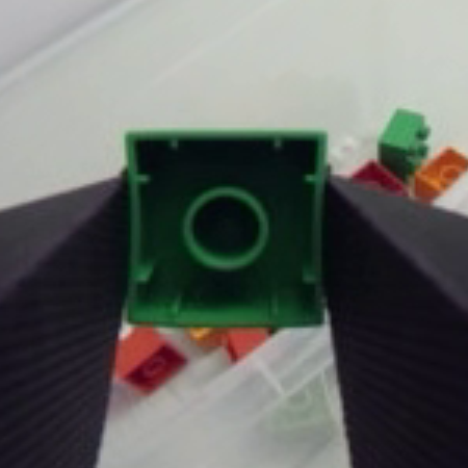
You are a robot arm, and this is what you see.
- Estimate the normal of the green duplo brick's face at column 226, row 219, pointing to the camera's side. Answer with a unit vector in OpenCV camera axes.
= x=0.00, y=0.24, z=-0.97
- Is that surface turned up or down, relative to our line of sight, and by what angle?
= 13° down.
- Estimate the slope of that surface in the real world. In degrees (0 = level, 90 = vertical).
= 49°.
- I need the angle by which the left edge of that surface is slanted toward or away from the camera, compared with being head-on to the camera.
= 1° away.
